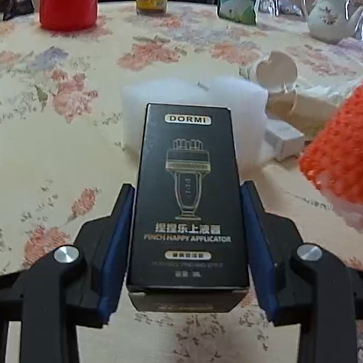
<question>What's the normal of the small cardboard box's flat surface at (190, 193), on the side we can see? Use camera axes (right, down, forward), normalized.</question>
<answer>[0.09, -0.57, -0.82]</answer>
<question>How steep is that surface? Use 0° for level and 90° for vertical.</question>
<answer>14°</answer>
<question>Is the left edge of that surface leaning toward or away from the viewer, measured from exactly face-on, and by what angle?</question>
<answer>Toward by 8°</answer>
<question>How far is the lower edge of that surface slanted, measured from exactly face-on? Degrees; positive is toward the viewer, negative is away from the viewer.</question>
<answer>33</answer>
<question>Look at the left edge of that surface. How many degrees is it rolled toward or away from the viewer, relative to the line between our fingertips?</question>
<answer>Toward by 6°</answer>
